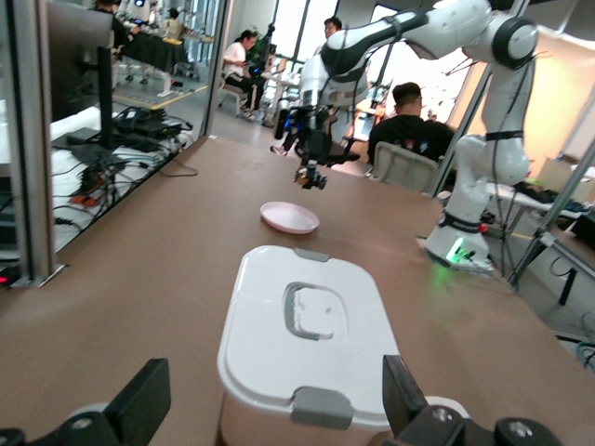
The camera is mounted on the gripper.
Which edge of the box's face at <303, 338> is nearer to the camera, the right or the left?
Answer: the left edge
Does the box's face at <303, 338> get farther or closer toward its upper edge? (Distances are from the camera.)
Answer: farther
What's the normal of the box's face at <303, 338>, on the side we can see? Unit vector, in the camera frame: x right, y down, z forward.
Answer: [0.24, -0.86, -0.44]
